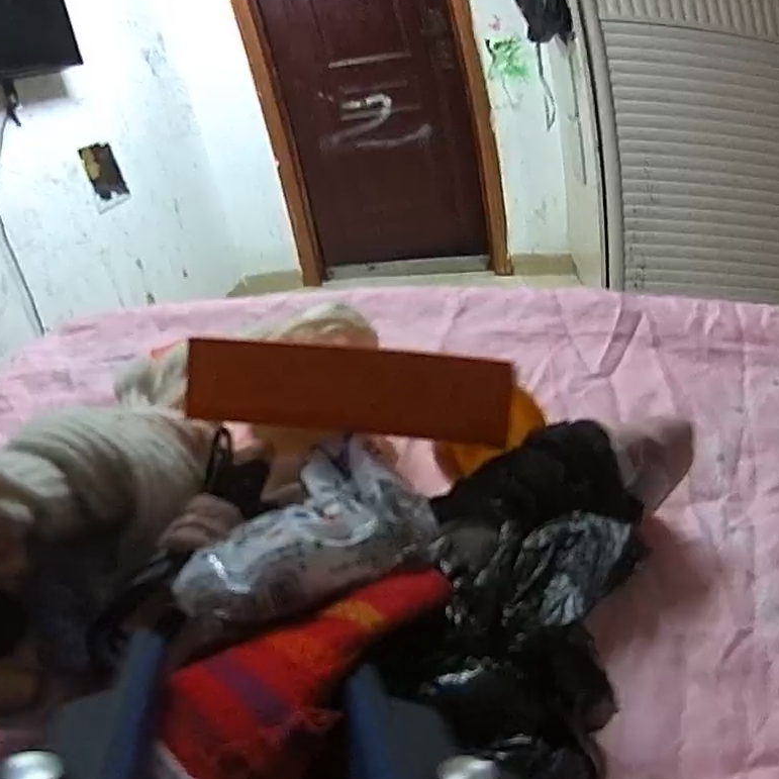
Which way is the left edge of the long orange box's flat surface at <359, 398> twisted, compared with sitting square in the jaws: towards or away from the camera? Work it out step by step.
Normal (right, down, forward): (0.01, -0.05, -1.00)
Line between the fingertips: (0.97, 0.03, 0.23)
Result: away from the camera
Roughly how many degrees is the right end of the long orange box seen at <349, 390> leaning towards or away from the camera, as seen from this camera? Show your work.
Ends: right <511, 408>; left <187, 379>
Axis, left to right (right, down, forward): (1.00, 0.09, 0.00)
Result: 4° towards the camera
